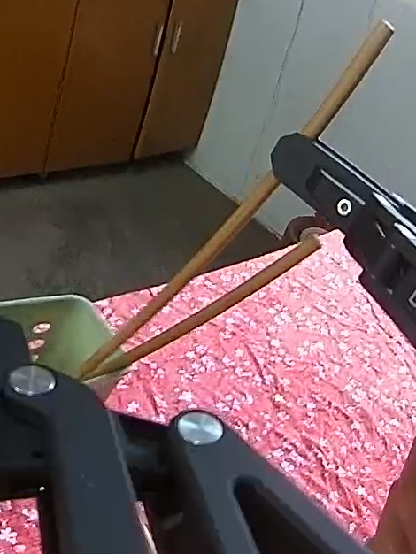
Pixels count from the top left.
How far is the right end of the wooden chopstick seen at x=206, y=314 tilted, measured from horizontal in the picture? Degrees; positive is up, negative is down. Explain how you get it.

Ends: right x=318, y=239; left x=87, y=379
Result: 31

